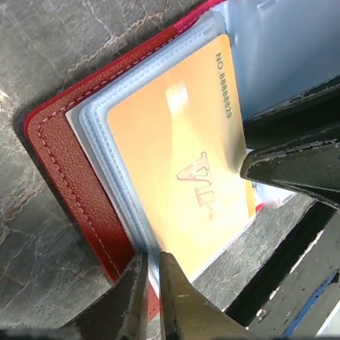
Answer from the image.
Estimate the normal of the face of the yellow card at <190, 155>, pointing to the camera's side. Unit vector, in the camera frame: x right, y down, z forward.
x=0.65, y=0.27, z=-0.72

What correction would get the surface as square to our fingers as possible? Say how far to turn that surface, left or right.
Turn it 41° left

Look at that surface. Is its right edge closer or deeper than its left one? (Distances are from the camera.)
Deeper

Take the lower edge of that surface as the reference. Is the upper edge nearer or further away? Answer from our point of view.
Nearer

